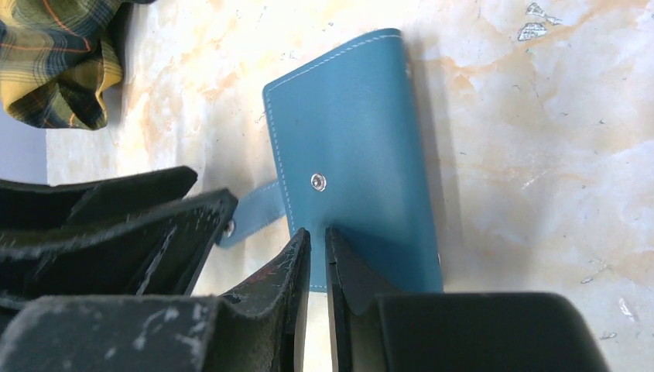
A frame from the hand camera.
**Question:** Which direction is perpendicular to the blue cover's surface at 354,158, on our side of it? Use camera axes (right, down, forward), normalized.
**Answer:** x=-0.63, y=0.15, z=-0.76

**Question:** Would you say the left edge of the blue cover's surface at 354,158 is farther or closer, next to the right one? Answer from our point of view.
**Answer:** Farther

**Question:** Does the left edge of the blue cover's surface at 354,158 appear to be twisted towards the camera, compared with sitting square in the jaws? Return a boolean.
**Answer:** False

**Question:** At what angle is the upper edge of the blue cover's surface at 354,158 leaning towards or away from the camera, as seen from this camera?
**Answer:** 6 degrees towards

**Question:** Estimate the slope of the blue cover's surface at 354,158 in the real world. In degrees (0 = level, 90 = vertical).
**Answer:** 6 degrees

